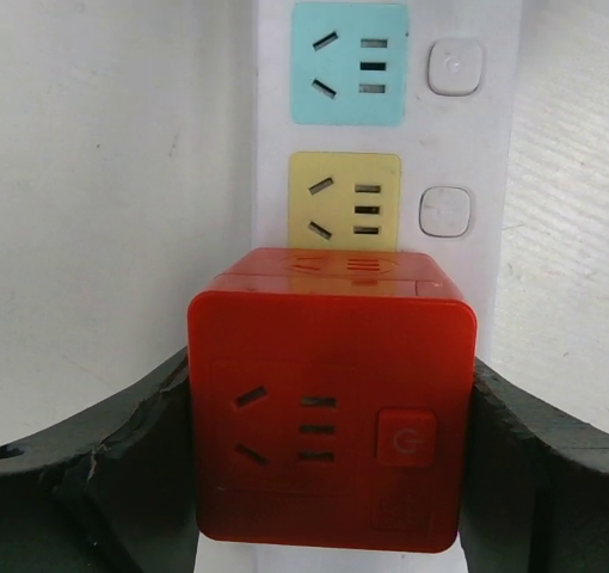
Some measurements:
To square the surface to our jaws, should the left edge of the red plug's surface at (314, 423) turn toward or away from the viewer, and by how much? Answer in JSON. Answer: {"turn": "toward", "degrees": 2}
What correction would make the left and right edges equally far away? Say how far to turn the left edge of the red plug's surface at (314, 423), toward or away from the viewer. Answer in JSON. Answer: {"turn": "toward", "degrees": 5}
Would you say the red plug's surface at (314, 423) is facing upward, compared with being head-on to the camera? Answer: no
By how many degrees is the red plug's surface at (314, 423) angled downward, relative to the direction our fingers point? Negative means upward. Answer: -40
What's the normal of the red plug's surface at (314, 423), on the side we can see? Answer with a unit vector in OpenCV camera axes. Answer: x=-0.10, y=0.16, z=-0.98
